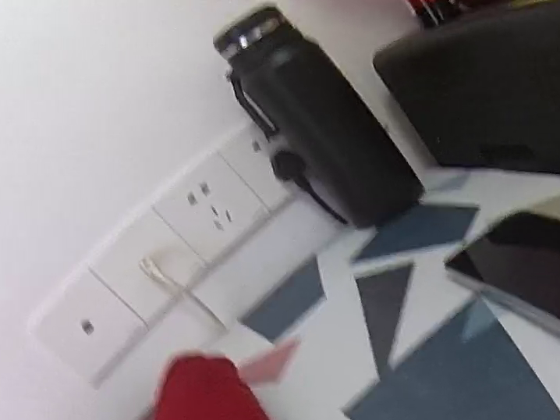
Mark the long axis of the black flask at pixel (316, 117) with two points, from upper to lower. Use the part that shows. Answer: (227, 28) and (399, 214)
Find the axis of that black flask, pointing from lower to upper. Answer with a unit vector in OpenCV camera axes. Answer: [-0.66, -0.73, -0.18]
